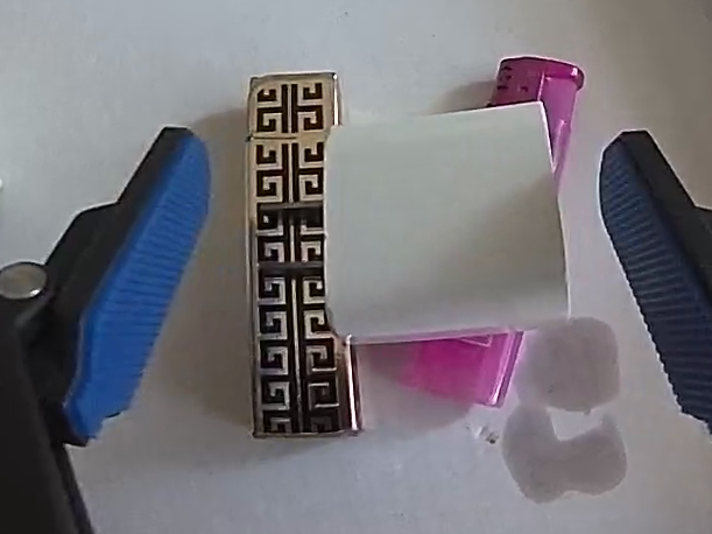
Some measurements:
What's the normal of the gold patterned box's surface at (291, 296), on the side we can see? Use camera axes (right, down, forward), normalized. [-0.05, -0.17, -0.98]
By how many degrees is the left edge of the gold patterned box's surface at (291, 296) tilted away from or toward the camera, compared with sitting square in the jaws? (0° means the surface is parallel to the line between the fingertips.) 0°.
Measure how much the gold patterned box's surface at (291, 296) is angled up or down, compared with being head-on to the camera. Up by 7°.
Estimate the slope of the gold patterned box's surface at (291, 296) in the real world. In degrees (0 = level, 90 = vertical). 3°.
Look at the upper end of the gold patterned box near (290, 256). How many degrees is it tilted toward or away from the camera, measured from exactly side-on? Away from the camera by 12°.
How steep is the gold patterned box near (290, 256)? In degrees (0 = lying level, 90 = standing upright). 3°.
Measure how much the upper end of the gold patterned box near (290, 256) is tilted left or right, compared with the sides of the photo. Left by 3°.
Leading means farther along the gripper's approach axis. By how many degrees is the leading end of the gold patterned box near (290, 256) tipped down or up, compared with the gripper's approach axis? Up by 40°.
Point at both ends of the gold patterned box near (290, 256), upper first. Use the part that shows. (283, 73) and (303, 436)
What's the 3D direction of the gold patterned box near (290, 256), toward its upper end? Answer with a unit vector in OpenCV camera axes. [-0.08, -0.98, 0.18]
